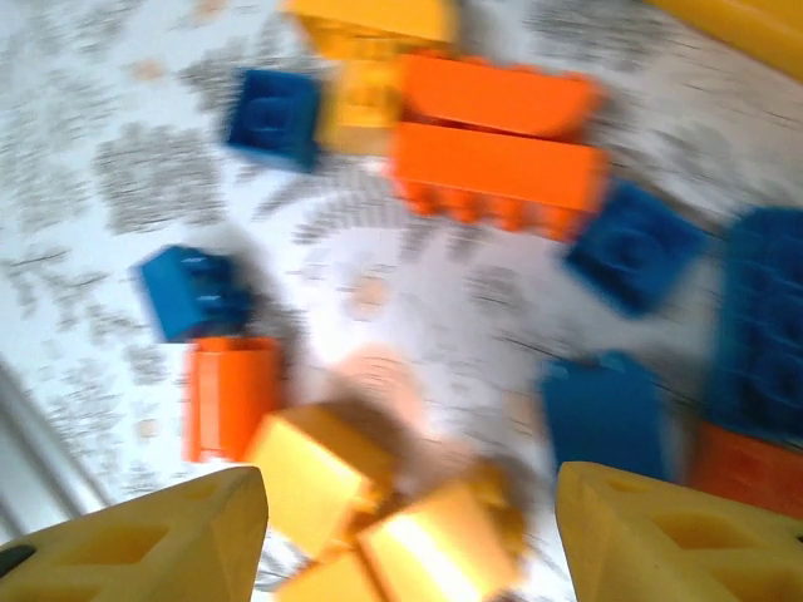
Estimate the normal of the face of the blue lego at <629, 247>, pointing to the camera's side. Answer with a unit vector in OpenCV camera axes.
(-0.30, -0.04, -0.95)
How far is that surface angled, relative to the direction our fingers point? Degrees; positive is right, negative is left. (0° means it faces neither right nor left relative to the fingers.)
-19
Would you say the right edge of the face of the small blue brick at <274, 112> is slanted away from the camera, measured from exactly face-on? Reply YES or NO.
NO
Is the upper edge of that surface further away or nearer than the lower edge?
further away
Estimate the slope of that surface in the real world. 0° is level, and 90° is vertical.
1°
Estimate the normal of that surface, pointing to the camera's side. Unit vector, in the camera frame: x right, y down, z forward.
(-0.24, -0.08, -0.97)
